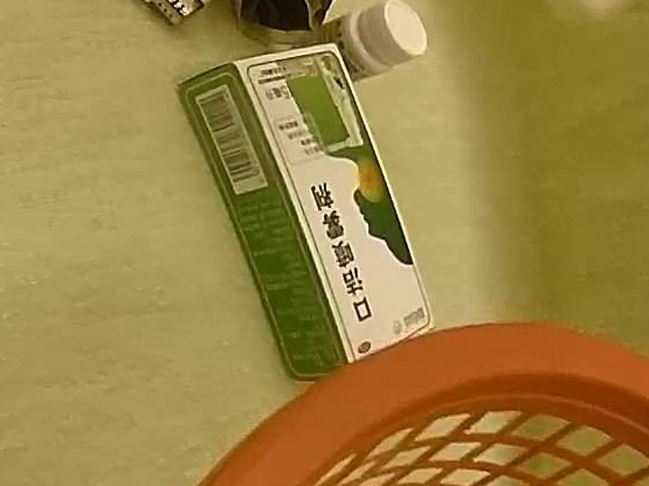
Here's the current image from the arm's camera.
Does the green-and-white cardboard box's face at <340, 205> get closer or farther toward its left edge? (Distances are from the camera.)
closer
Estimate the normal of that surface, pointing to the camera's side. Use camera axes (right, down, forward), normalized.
x=0.72, y=-0.14, z=-0.68
